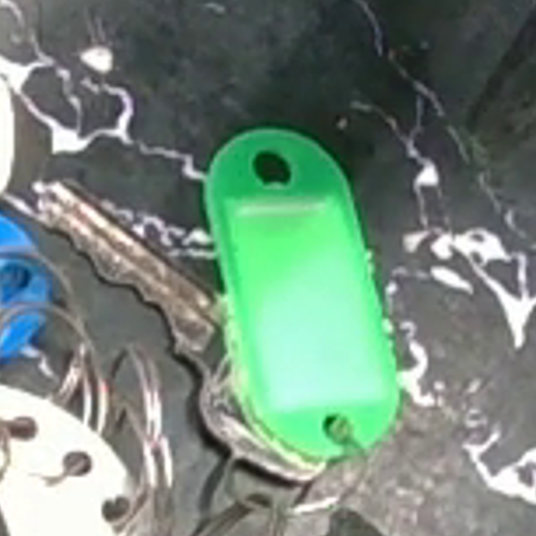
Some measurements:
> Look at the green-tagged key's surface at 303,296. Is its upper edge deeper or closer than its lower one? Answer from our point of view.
deeper
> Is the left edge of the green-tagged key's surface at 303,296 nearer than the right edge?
yep
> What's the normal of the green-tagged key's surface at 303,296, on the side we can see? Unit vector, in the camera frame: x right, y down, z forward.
(0.26, -0.41, -0.87)
